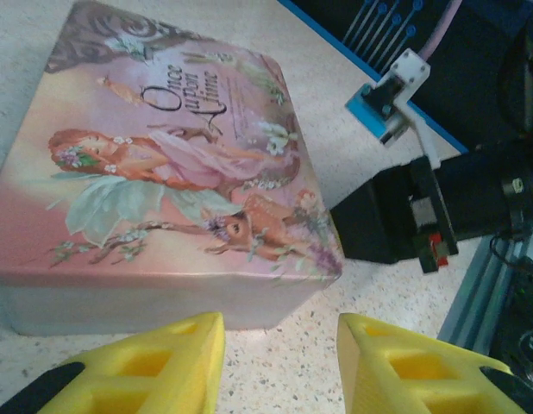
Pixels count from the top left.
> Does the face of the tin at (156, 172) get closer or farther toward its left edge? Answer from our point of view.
closer
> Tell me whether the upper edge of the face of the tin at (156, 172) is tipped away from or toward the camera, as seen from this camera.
away
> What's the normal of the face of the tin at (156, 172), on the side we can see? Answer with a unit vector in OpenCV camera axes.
x=0.36, y=-0.59, z=-0.73
